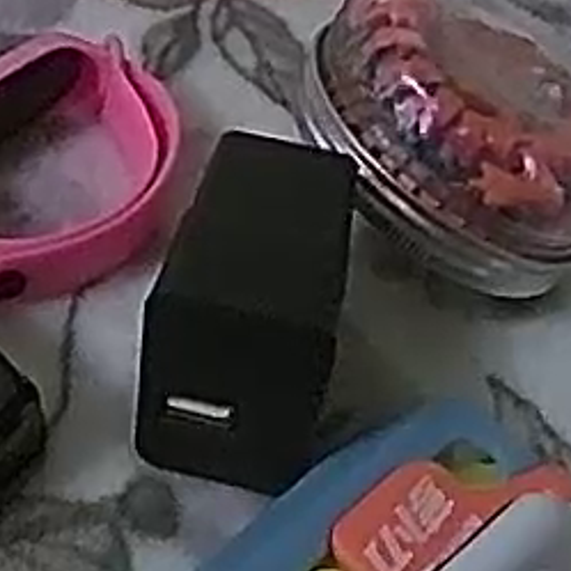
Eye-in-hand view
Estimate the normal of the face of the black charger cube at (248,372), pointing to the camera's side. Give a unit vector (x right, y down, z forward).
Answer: [-0.17, 0.62, -0.77]
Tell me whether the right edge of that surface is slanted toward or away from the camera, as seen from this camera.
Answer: toward the camera
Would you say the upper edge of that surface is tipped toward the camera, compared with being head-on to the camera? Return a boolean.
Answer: true
